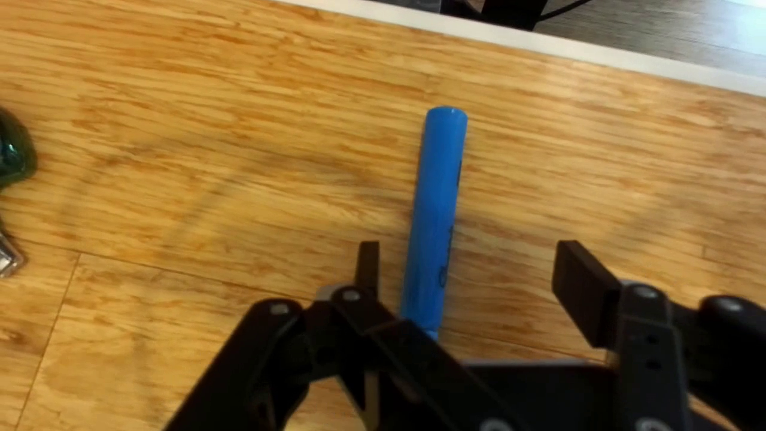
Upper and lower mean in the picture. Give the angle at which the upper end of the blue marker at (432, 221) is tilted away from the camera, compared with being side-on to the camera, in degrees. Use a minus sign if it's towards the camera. 10
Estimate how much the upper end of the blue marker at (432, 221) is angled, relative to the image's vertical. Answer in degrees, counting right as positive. 8
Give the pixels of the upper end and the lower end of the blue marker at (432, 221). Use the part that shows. (448, 106) and (416, 336)
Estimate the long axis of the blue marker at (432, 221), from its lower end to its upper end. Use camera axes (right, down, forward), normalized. x=0.15, y=-0.98, z=0.15
